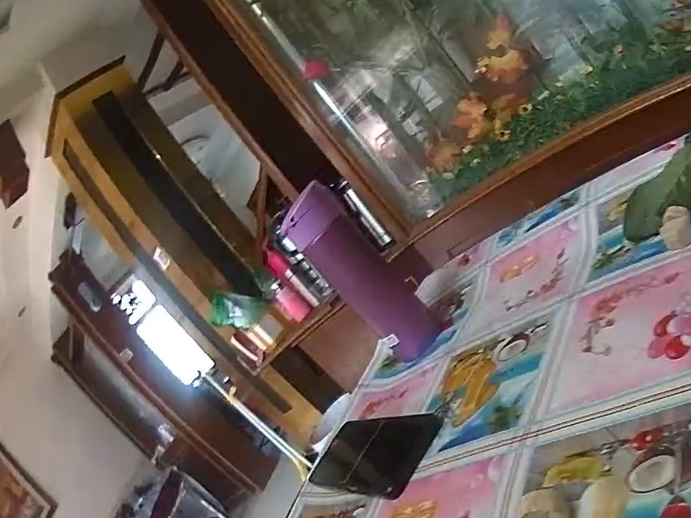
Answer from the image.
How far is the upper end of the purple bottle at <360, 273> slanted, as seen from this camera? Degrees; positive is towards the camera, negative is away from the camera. 5
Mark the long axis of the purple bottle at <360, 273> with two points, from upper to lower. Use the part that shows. <296, 196> and <428, 348>
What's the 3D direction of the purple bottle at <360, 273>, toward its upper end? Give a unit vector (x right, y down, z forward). (-0.67, -0.74, -0.04)
